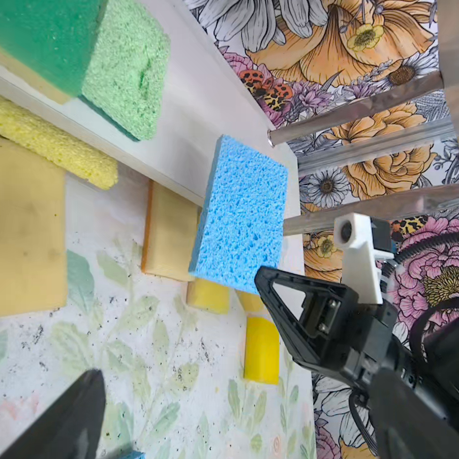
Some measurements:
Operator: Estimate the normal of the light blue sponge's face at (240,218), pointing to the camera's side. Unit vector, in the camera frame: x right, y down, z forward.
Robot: x=0.46, y=-0.19, z=-0.87
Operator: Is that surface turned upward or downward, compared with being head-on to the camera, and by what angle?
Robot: Upward by 14 degrees
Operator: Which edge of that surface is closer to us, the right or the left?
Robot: The left edge
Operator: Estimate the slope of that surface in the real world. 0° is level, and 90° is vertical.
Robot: 31 degrees
